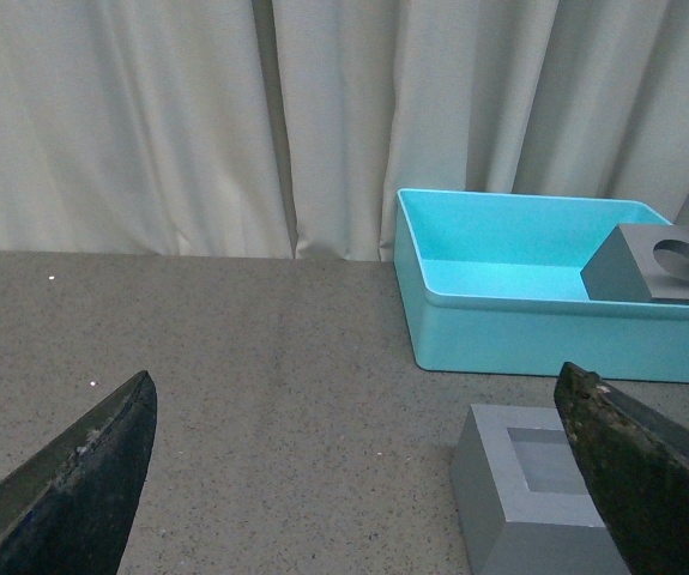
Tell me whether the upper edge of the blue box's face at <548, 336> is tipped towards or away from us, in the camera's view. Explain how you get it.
Normal (right, down, forward): [0.01, 0.64, -0.77]
Result: towards
